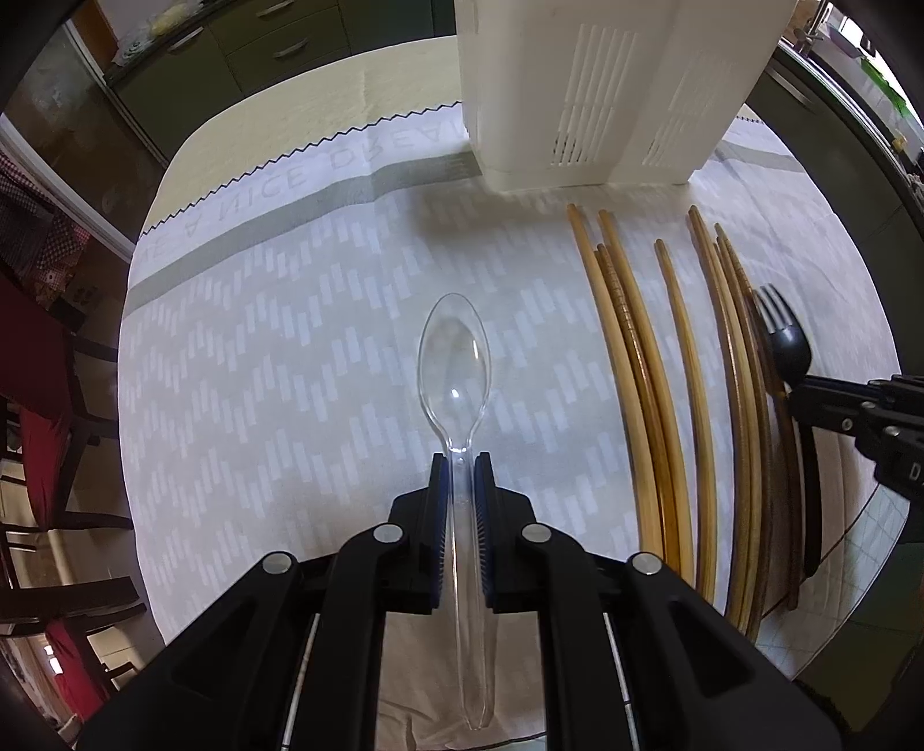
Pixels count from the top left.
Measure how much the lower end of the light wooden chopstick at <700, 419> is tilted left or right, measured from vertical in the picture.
7° right.
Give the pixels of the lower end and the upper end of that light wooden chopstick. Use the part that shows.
<702, 603> and <657, 239>
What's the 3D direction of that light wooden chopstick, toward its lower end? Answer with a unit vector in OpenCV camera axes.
[0.06, 0.97, -0.25]
